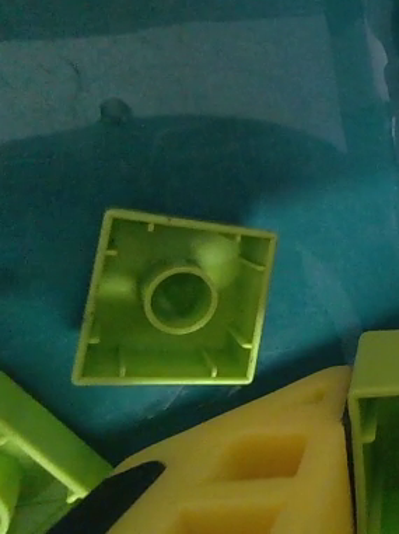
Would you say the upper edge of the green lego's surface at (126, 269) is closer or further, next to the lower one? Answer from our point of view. closer
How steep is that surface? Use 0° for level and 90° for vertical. 4 degrees
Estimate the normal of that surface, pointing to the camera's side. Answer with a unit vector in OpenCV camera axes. x=0.10, y=0.19, z=-0.98
